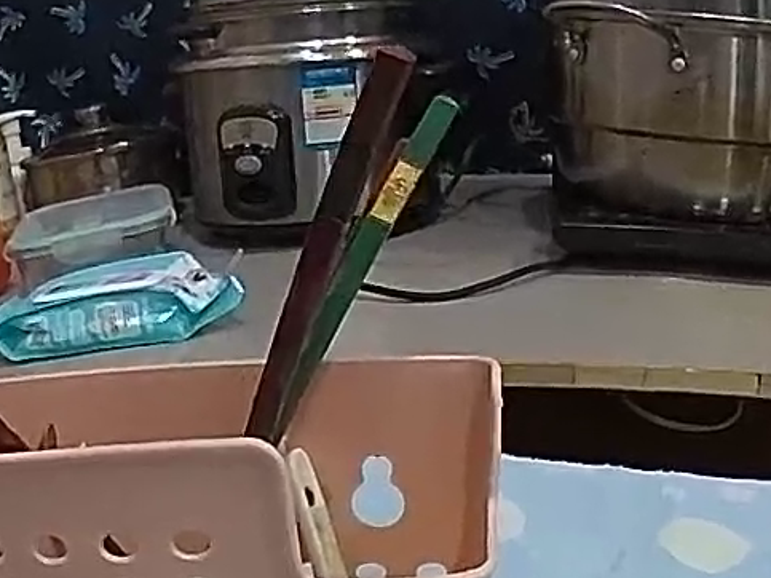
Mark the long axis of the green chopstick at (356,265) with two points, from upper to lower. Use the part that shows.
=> (449,95) and (270,440)
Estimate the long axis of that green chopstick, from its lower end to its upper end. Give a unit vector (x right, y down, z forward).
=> [0.44, -0.90, 0.01]
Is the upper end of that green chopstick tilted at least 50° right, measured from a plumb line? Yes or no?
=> No.
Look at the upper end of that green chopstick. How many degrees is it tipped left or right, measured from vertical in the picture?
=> 27° right.
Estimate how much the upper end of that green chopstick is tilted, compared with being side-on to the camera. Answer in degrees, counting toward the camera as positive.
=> -1
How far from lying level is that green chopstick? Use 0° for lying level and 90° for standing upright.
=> 56°.
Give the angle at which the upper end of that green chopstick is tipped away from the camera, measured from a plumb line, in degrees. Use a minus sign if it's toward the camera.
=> 17
